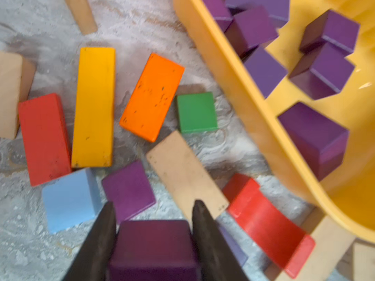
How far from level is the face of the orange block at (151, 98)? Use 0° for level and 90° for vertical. 1°
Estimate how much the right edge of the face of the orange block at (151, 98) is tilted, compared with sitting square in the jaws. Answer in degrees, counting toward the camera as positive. -4
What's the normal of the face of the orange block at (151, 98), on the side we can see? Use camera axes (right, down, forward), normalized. x=0.20, y=-0.03, z=-0.98
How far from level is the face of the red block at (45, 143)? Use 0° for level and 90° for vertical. 1°
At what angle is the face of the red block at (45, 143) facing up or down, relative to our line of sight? up by 2°
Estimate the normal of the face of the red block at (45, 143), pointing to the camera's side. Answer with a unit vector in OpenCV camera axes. x=0.19, y=-0.02, z=-0.98
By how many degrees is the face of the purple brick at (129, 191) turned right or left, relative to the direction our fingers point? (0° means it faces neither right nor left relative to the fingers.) right by 5°
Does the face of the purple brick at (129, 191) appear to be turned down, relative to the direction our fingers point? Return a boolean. false
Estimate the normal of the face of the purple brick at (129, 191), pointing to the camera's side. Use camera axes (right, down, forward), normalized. x=0.19, y=-0.02, z=-0.98
